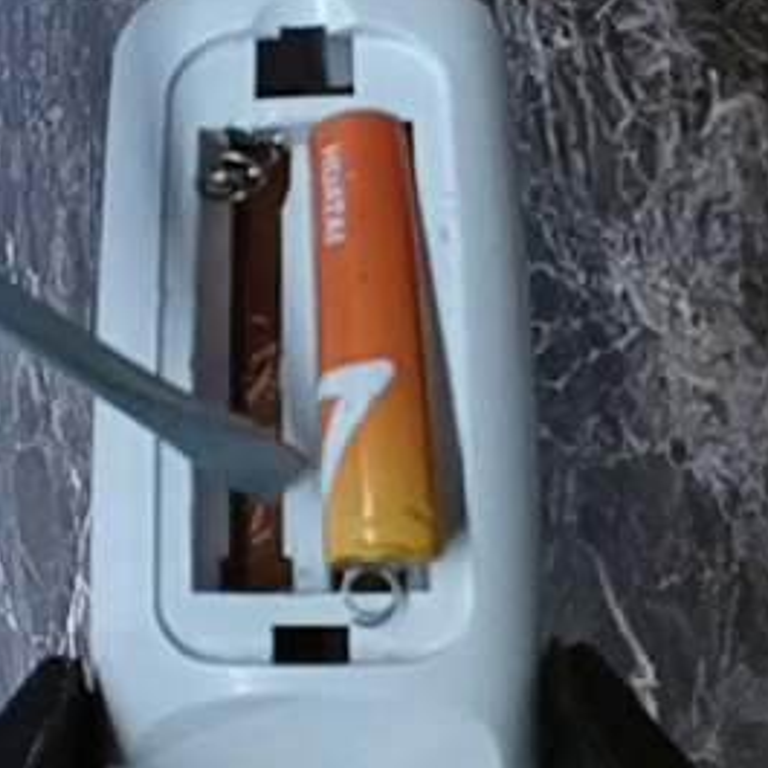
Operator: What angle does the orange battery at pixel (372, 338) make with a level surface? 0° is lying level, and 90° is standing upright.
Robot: 10°
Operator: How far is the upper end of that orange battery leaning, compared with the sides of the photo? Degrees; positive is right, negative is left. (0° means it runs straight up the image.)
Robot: -4
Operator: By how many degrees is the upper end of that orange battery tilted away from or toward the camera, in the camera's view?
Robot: away by 16°
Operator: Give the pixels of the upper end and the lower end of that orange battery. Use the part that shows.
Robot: (355, 112) and (387, 563)
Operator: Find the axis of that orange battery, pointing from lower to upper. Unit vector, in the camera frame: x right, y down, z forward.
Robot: [-0.07, -0.97, 0.21]
